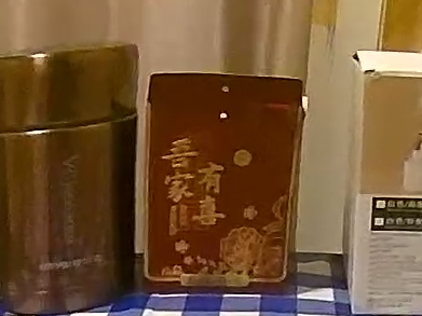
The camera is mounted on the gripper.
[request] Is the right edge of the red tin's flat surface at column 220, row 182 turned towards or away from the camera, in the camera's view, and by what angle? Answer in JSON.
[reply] {"direction": "towards", "degrees": 4}
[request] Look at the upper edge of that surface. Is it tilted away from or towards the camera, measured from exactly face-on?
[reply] towards
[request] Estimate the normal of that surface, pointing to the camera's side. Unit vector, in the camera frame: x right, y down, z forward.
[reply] (-0.09, 0.20, -0.98)
